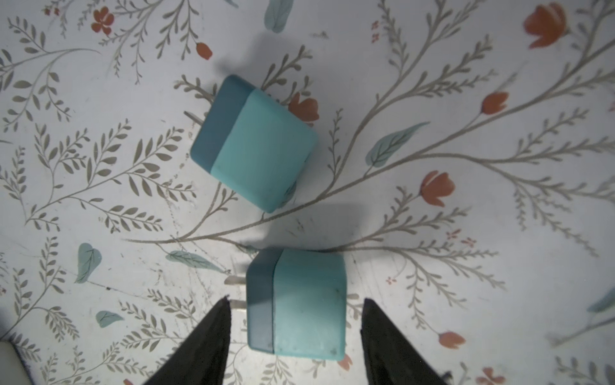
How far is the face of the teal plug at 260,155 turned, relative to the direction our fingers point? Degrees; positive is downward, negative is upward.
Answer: -12
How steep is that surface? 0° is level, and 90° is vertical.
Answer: 8 degrees.
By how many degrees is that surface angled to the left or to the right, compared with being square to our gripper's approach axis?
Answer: Left by 8 degrees.
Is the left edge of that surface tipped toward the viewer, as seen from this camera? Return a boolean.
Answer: False
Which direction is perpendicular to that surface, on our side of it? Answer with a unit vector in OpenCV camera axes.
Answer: [-0.07, 0.28, -0.96]
